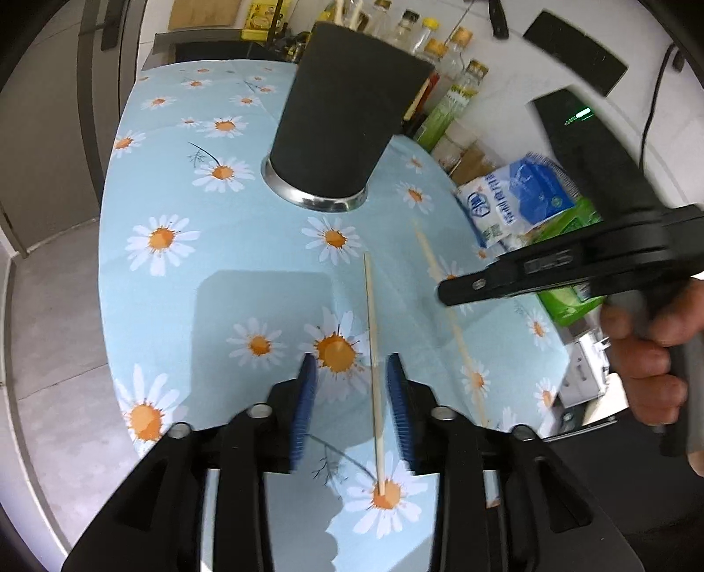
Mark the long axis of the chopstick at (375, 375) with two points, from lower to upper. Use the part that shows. (381, 496) and (366, 252)
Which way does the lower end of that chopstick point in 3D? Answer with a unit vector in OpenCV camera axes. x=0.03, y=0.84, z=-0.54
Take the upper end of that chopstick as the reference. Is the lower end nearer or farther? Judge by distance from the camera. nearer
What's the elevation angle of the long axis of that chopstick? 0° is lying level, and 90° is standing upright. 0°
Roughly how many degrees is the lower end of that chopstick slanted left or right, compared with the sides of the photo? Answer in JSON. {"direction": "right", "degrees": 3}
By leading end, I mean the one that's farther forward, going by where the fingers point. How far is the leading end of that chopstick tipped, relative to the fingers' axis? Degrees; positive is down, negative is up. -44
